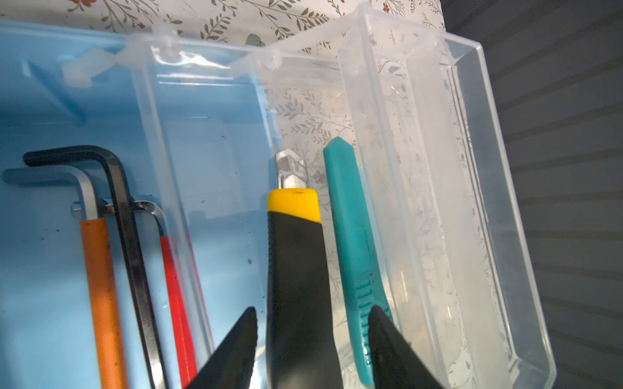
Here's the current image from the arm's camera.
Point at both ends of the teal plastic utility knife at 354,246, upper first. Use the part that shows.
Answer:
339,137 and 372,385
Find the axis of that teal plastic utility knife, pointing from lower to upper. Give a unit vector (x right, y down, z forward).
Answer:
x=-0.12, y=-0.99, z=0.12
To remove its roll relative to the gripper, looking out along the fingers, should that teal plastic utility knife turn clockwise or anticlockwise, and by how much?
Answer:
turn it clockwise by 8 degrees
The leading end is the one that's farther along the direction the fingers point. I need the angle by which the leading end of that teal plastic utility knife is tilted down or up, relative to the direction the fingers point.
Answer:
up by 56 degrees
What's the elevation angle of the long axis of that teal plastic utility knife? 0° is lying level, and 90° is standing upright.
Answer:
2 degrees
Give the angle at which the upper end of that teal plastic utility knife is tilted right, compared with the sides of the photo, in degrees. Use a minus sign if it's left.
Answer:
-7
